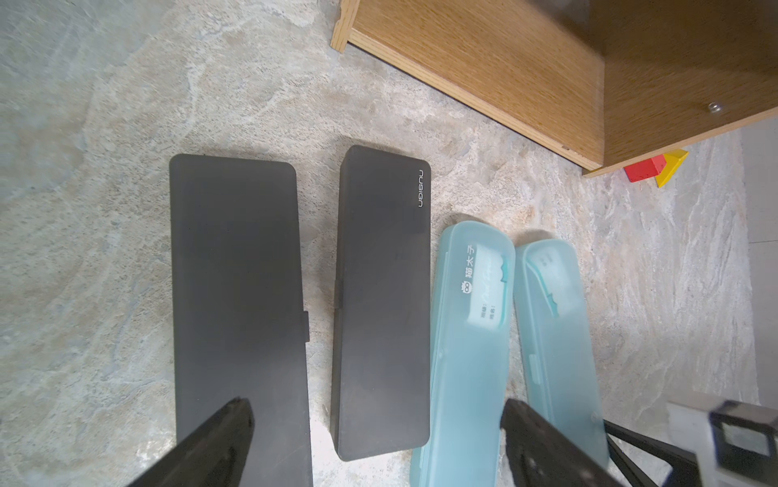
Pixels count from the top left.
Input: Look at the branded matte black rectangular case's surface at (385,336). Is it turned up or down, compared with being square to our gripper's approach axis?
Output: up
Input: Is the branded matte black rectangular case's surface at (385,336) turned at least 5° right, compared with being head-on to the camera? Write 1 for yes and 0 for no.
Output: 1
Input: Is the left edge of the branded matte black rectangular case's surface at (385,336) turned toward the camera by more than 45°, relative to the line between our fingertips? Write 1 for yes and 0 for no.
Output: 0
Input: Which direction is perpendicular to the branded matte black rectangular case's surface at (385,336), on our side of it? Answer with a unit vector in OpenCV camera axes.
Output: (0.39, -0.12, -0.91)
